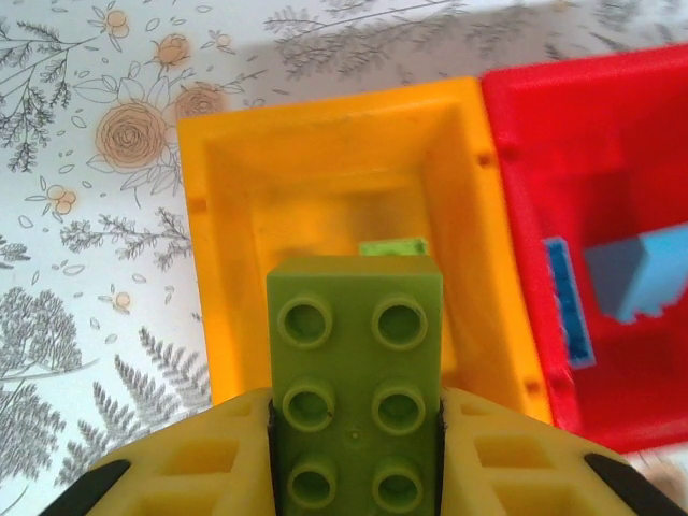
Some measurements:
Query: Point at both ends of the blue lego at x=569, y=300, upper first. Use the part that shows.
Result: x=554, y=237 and x=584, y=366
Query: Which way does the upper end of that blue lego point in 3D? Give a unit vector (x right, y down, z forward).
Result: (-0.19, -0.98, 0.09)
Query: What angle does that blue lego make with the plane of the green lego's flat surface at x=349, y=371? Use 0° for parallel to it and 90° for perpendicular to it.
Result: 12°
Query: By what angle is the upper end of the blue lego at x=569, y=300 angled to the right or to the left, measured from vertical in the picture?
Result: 13° left
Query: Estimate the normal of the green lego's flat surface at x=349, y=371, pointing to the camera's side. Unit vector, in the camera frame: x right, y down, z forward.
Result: (-0.05, 0.13, -0.99)
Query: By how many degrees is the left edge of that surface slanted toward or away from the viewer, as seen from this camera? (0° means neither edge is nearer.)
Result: 2° away
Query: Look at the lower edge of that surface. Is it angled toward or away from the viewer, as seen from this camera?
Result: away
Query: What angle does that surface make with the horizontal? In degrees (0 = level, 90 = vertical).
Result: 14°
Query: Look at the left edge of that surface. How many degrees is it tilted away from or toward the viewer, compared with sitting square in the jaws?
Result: 2° away
